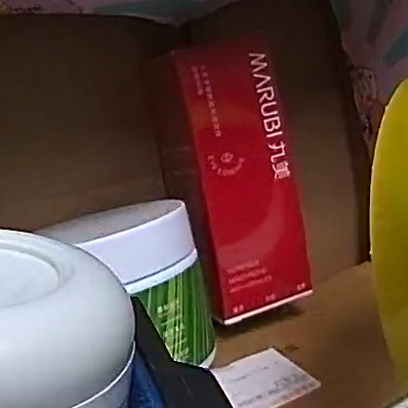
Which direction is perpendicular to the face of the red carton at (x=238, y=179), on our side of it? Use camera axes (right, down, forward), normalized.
(0.41, 0.05, -0.91)
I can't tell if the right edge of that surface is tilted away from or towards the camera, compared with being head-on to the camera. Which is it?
away from the camera
